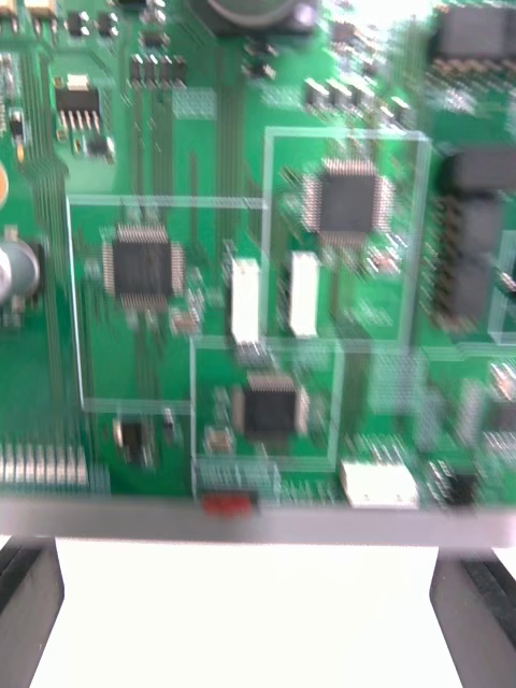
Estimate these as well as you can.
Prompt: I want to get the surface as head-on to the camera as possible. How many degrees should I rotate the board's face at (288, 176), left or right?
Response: turn it 4 degrees left

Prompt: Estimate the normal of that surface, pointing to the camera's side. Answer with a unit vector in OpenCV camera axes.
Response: x=0.00, y=0.23, z=-0.97

